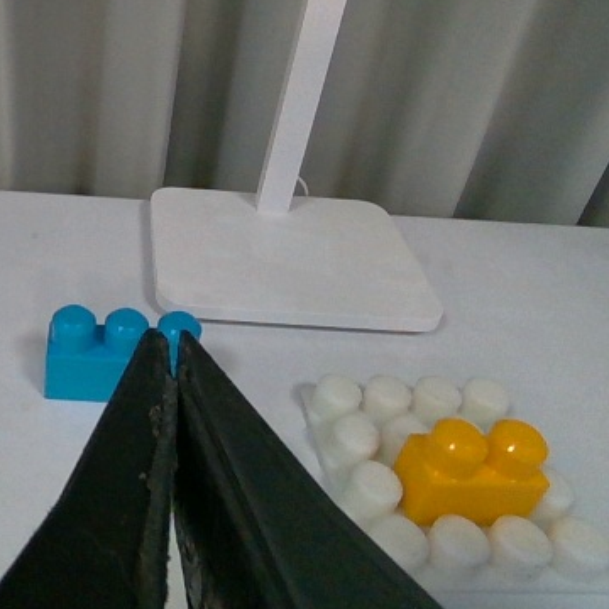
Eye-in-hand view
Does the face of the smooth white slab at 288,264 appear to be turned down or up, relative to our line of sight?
up
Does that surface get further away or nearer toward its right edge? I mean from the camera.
further away
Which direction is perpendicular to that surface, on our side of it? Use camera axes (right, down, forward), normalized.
x=0.23, y=-0.78, z=-0.58
